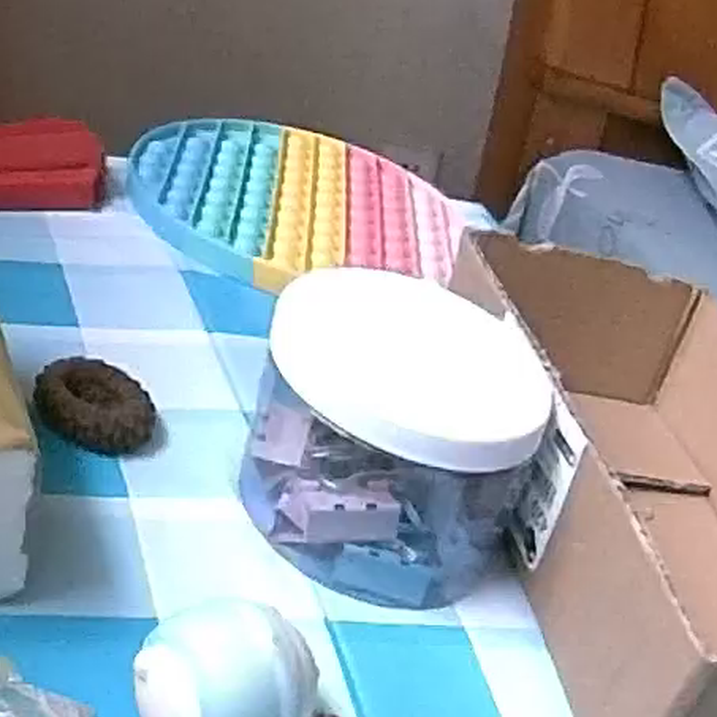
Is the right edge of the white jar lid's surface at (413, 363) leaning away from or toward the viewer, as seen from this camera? Away
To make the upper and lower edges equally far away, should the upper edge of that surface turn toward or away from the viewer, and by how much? Turn it 59 degrees toward the viewer
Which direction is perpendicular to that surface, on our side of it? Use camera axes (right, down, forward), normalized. x=0.26, y=-0.82, z=-0.51
